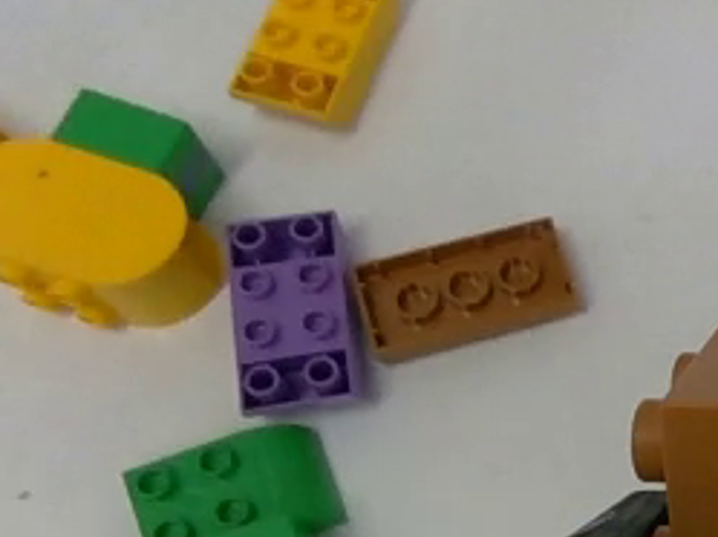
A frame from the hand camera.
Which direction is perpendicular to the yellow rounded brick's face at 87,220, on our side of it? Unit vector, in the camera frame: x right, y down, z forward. x=-0.22, y=-0.43, z=-0.88
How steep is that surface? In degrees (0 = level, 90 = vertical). 1°
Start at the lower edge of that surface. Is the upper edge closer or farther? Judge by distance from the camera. Farther
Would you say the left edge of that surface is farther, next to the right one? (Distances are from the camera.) Yes
